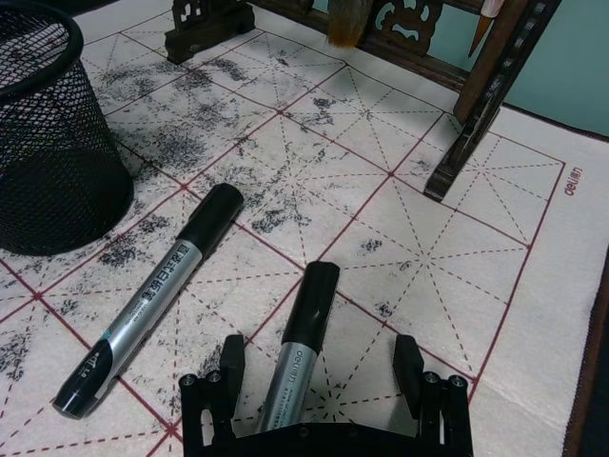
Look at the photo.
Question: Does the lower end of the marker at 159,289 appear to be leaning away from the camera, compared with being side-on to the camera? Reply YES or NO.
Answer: NO

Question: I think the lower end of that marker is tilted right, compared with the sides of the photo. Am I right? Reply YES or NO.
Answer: NO

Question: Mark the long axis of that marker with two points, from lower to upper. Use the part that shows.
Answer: 63,414 and 235,188

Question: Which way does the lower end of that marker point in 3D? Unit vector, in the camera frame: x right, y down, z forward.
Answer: [-0.40, 0.71, -0.58]

